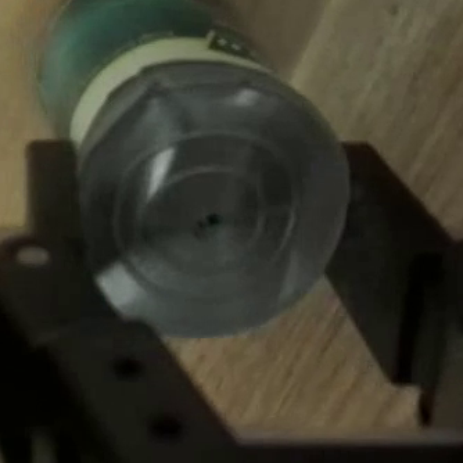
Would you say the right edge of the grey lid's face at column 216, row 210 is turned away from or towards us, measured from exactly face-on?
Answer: away from us
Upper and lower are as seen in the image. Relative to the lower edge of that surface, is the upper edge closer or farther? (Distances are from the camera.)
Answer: closer
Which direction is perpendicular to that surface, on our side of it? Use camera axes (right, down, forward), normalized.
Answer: (0.27, 0.45, -0.85)
